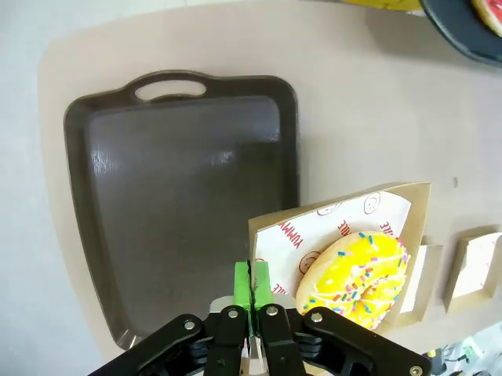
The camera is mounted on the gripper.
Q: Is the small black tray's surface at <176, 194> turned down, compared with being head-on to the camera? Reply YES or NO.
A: YES
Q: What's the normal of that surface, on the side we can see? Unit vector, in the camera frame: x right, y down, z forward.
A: [0.00, 0.22, -0.98]
